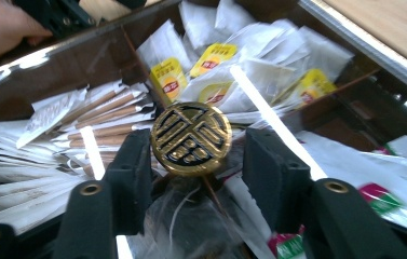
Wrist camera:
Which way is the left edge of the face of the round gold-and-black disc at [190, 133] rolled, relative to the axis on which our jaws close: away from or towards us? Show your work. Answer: Normal (right, down, forward): [-0.10, -0.44, -0.89]
Line between the fingertips: [0.99, 0.01, 0.12]
Result: away from us
